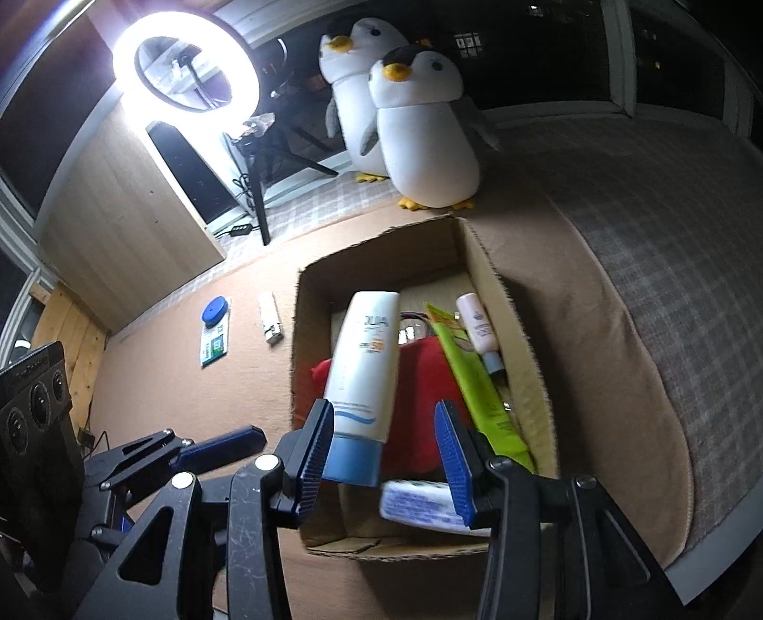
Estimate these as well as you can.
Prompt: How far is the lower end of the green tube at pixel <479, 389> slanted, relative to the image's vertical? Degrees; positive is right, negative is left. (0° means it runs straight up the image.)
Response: 27

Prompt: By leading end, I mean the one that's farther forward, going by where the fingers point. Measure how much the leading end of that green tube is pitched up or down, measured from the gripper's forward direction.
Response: Up by 39 deg

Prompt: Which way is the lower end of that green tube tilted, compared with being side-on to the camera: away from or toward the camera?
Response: Toward the camera

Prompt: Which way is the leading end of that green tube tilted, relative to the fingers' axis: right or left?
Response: Left

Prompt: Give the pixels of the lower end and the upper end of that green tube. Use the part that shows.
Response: <522, 478> and <431, 300>

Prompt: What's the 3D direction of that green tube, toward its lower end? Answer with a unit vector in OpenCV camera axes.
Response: [0.31, 0.73, -0.62]

